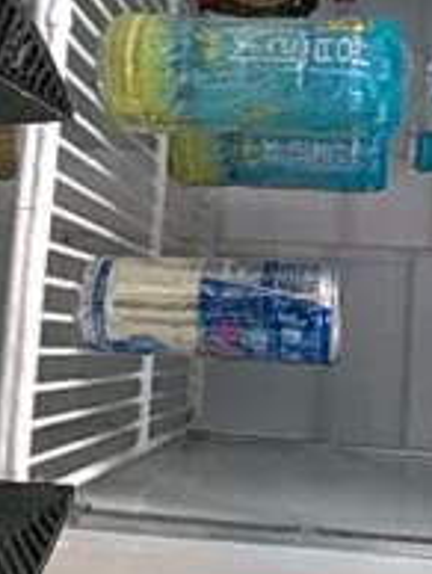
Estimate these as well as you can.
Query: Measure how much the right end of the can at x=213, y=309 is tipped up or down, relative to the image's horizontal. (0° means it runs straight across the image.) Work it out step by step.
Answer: Ends: right x=340, y=314; left x=79, y=304
Result: 2 degrees down
